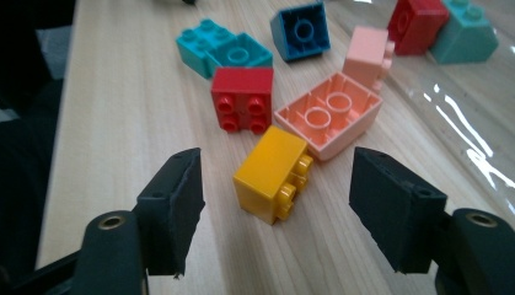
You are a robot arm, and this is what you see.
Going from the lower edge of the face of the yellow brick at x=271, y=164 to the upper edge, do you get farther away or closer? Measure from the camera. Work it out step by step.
Normal (right, down, forward): (-0.06, -0.53, -0.85)
Result: Farther away.
